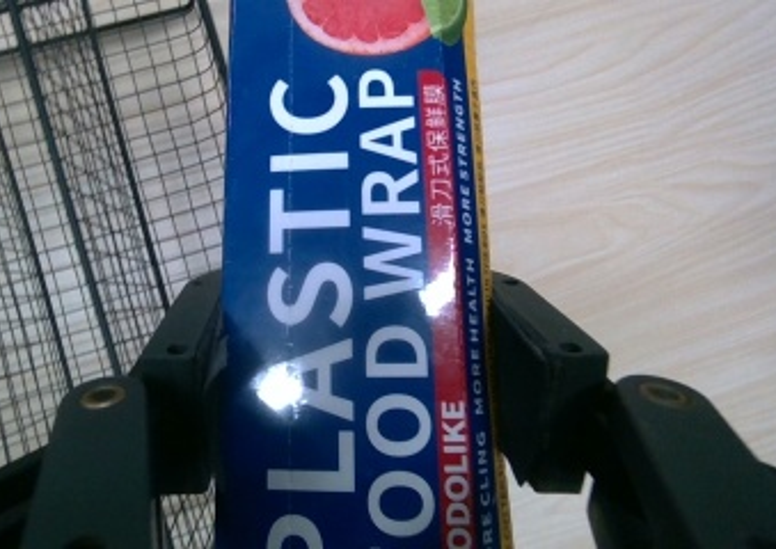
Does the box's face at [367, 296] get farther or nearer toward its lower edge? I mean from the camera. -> Nearer
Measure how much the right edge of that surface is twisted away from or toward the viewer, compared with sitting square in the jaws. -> 6° toward
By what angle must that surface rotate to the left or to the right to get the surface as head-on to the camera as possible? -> Turn it 2° left
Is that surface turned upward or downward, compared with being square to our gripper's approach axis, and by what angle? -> 28° up
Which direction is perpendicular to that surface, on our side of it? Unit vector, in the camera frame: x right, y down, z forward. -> (0.07, -0.19, -0.98)
